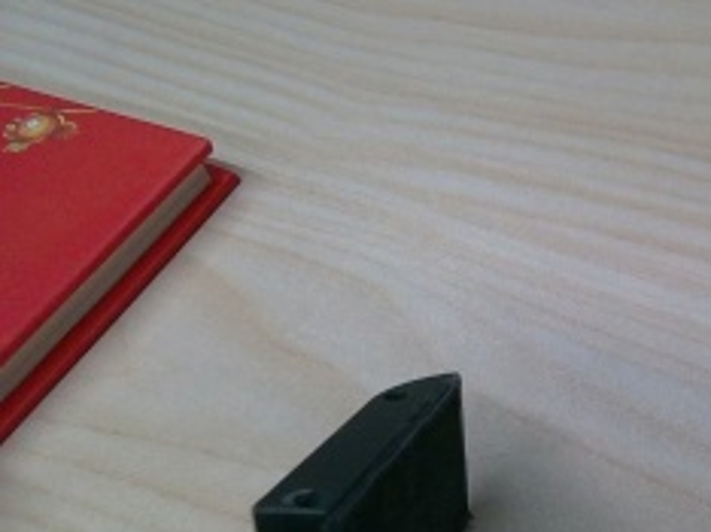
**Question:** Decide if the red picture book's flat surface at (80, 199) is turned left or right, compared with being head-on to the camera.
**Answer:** left

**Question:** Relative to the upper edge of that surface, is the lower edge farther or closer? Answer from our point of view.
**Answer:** closer

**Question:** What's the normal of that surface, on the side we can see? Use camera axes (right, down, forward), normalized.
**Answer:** [-0.31, -0.60, -0.74]

